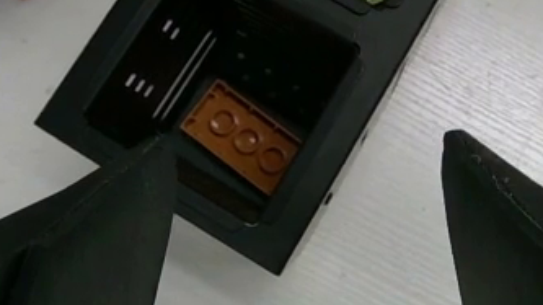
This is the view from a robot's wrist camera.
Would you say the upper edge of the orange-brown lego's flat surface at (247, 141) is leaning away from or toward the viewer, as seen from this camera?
away

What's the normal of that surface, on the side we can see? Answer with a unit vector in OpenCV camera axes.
(-0.02, -0.14, -0.99)

